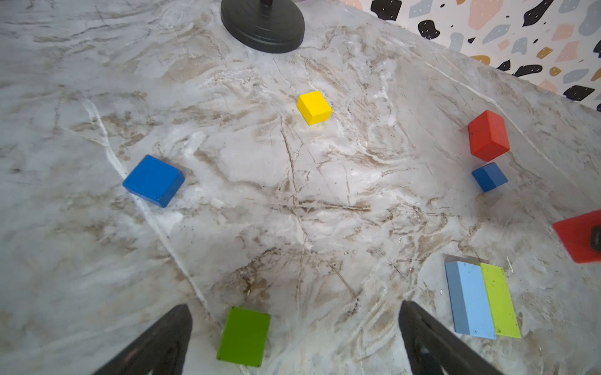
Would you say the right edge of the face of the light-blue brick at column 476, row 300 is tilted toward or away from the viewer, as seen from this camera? away
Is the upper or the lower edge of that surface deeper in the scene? upper
